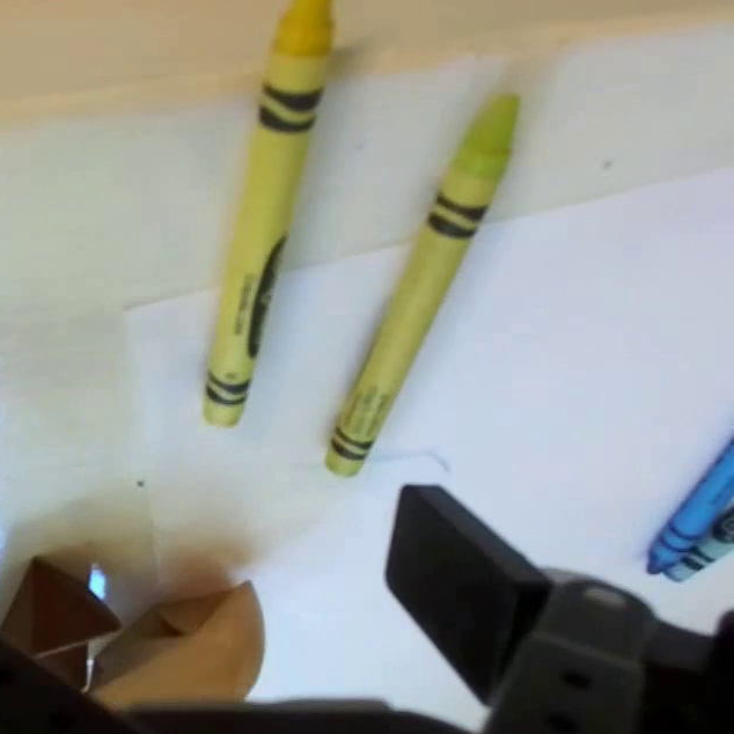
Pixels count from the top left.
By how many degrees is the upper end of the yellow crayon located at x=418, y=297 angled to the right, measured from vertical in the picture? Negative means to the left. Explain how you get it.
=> Ends: upper x=511, y=95; lower x=336, y=474
Result: 25
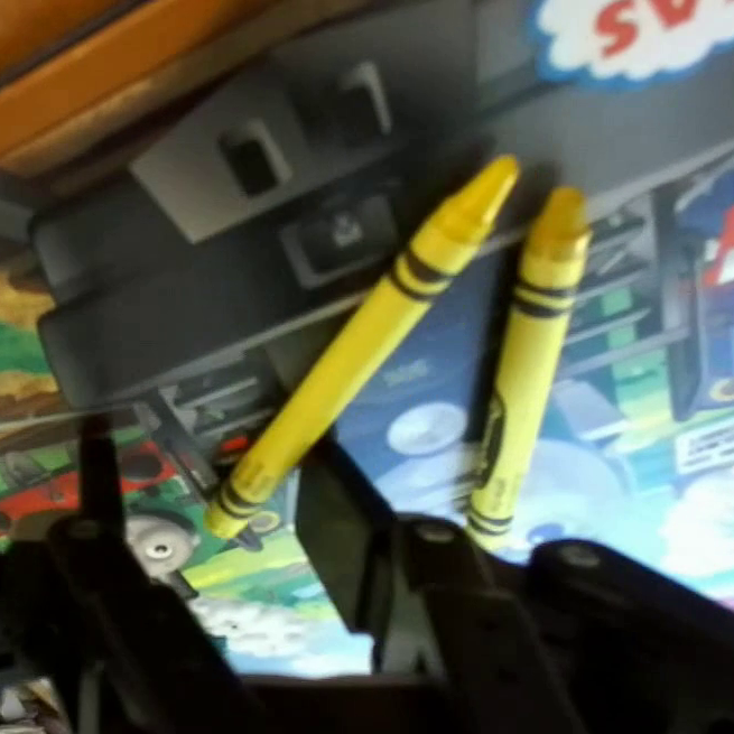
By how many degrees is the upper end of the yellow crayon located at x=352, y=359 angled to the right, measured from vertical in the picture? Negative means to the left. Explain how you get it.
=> Ends: upper x=511, y=158; lower x=213, y=535
Result: 38
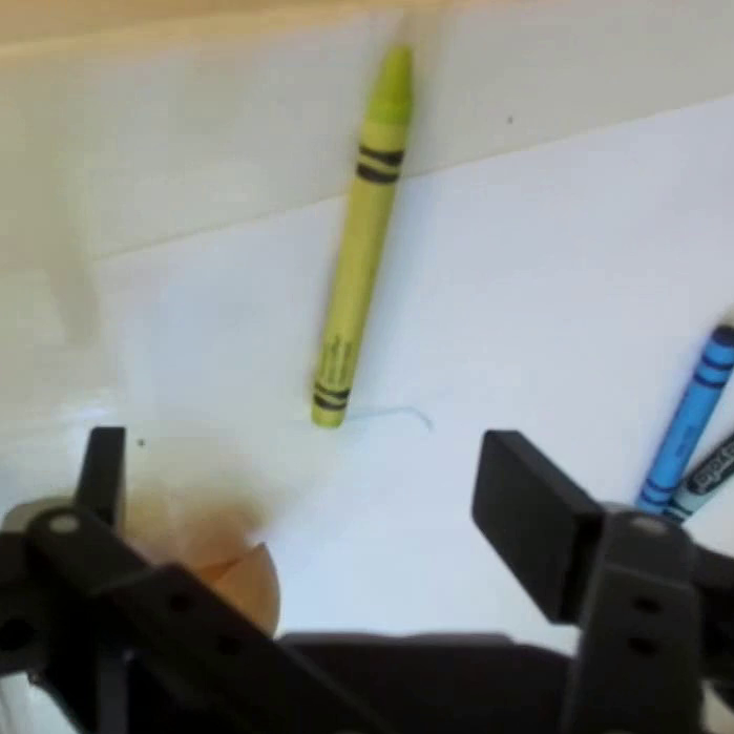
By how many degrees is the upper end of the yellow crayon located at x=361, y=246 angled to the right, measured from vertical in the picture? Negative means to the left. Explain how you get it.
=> Ends: upper x=401, y=45; lower x=324, y=427
Result: 11
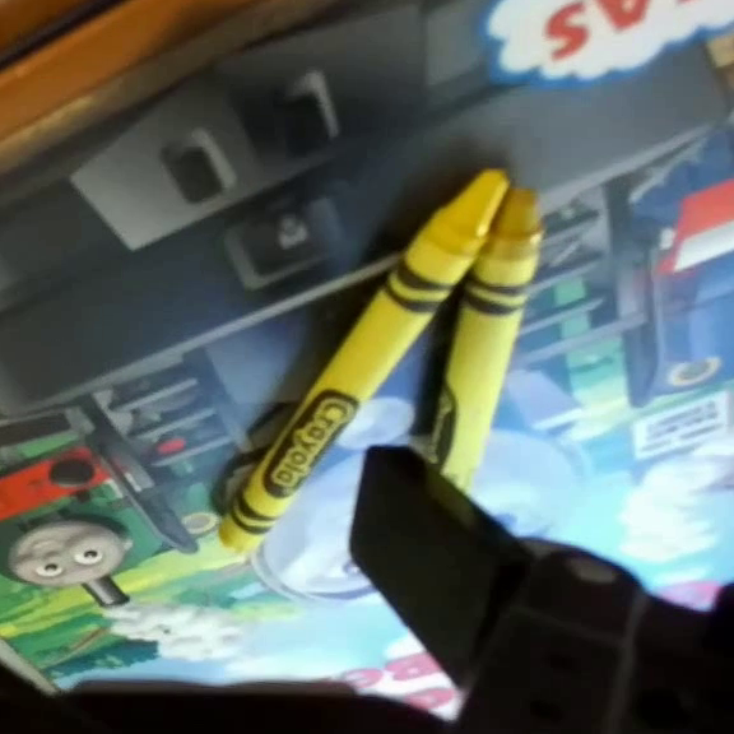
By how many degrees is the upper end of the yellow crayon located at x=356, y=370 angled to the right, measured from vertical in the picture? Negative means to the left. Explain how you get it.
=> Ends: upper x=500, y=172; lower x=228, y=547
Result: 36
